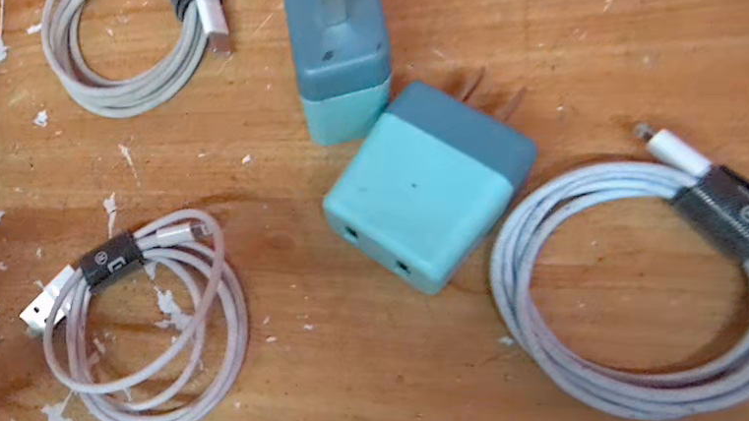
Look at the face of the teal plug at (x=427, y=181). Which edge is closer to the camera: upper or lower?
The lower edge
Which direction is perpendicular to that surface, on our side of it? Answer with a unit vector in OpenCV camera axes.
(-0.03, -0.31, -0.95)
